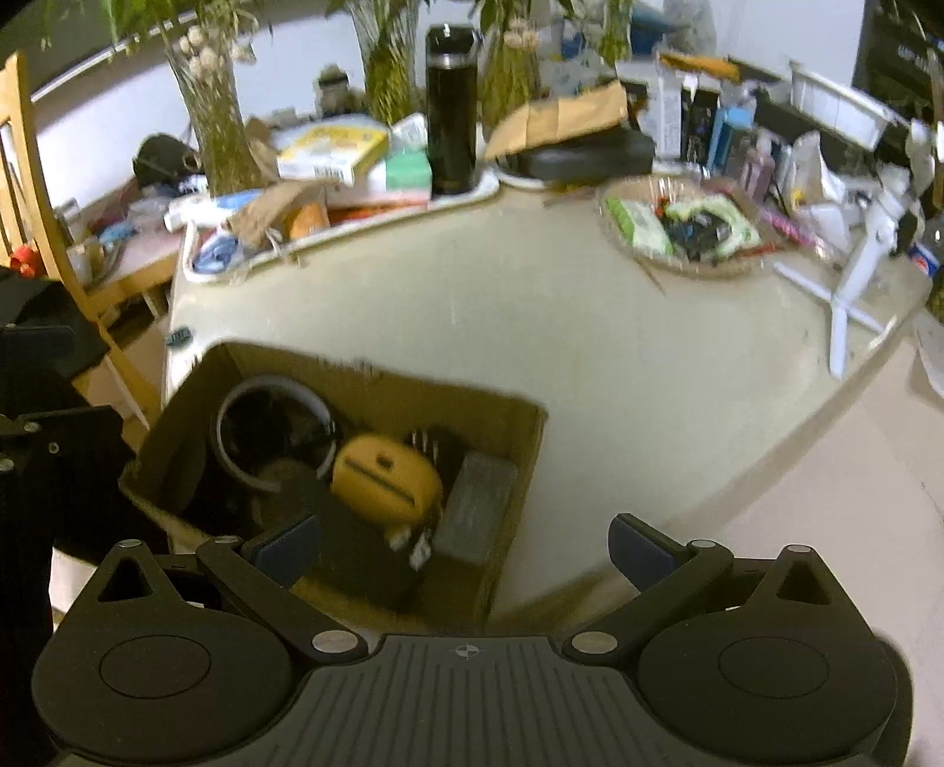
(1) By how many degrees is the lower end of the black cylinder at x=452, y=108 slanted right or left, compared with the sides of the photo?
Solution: 1° right
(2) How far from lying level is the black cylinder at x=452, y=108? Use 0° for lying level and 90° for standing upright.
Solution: 88°
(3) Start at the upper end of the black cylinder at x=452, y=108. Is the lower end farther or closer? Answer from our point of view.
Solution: Farther
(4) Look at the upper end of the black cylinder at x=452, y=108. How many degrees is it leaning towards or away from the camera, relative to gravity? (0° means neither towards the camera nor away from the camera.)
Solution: 1° away
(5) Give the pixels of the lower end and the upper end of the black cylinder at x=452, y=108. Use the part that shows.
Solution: x=453, y=194 and x=451, y=24
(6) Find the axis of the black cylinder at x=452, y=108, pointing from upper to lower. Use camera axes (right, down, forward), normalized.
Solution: [-0.01, 0.66, 0.75]
